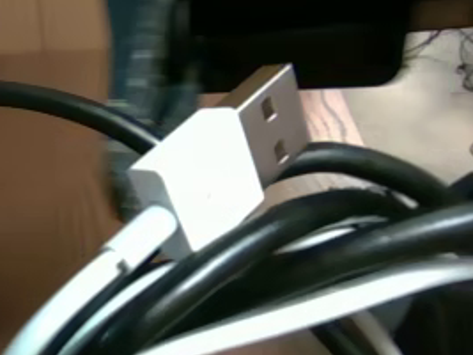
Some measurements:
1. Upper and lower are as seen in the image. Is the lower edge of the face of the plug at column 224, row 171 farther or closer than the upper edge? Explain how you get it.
Normal (right, down, forward): (0.70, -0.14, -0.70)
Result: Closer.
